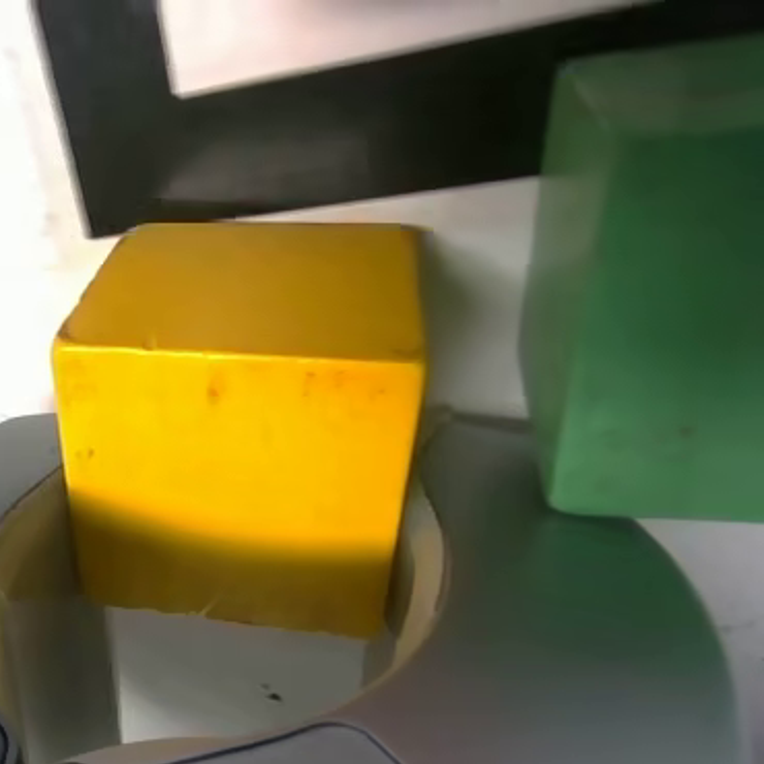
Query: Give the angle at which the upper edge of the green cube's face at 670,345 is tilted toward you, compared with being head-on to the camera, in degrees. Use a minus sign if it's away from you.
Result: 23
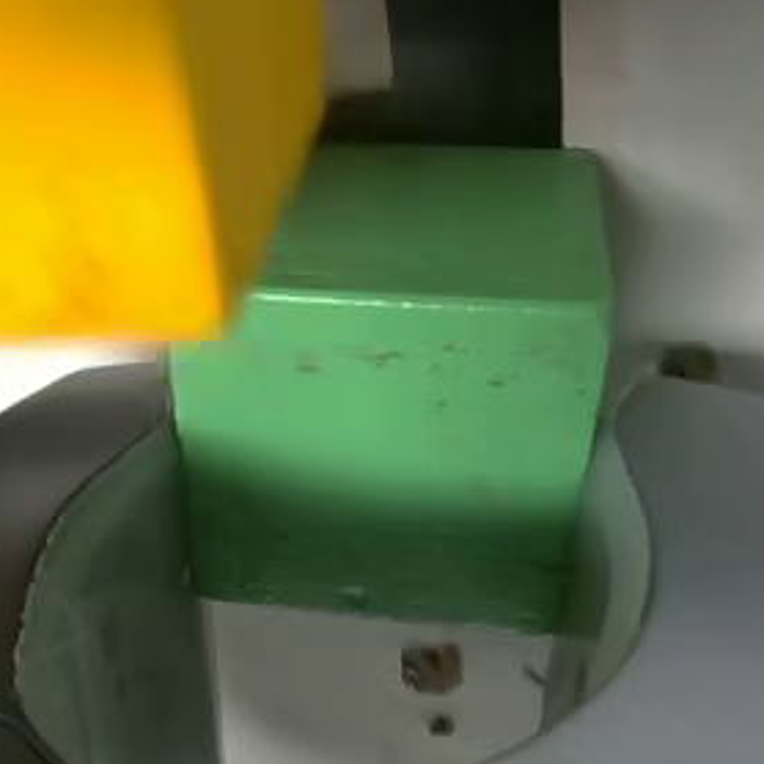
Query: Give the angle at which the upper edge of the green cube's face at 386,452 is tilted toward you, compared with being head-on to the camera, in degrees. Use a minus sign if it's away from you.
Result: 32
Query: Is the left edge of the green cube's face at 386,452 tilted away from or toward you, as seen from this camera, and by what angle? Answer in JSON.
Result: {"direction": "away", "degrees": 5}
